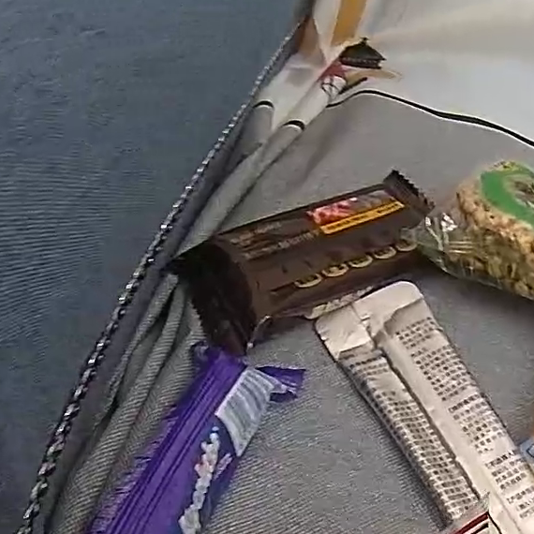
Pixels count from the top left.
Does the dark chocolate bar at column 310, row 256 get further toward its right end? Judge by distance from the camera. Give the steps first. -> Ends: right column 431, row 205; left column 193, row 315
Axis, left to right (right, down, forward): x=0.78, y=-0.38, z=0.50
Result: Yes
